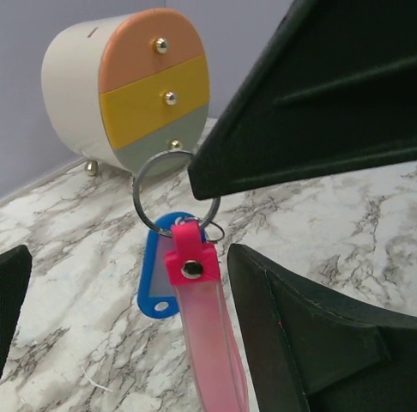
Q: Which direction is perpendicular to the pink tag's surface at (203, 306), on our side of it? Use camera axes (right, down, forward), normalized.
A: x=0.06, y=0.32, z=-0.94
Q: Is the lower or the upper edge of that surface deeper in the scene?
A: lower
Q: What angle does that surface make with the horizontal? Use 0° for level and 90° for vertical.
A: 75 deg
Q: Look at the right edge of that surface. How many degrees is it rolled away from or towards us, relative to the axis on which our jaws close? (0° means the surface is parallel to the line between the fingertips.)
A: 7 deg towards
